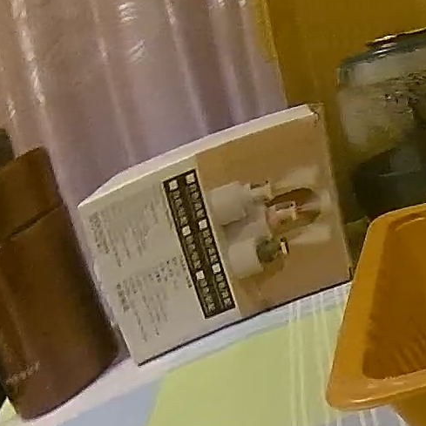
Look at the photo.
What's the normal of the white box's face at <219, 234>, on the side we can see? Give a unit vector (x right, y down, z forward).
[-0.10, 0.18, -0.98]
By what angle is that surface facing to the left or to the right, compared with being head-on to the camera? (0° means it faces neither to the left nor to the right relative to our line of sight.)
5° to the left
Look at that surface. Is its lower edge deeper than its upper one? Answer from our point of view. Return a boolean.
True
